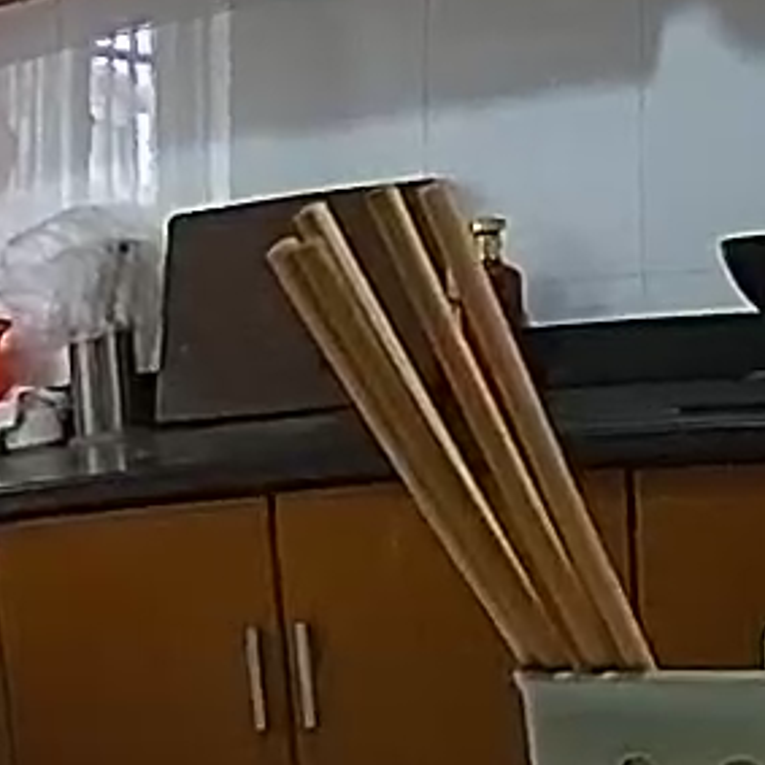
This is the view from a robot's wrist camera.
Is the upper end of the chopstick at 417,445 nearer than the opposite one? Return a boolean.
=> true
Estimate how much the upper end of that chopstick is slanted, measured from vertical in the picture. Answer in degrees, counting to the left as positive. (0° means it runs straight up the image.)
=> 30
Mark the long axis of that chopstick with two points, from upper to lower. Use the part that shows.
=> 288,218 and 551,671
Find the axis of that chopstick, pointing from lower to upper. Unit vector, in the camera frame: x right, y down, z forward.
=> x=-0.50, y=-0.84, z=-0.18
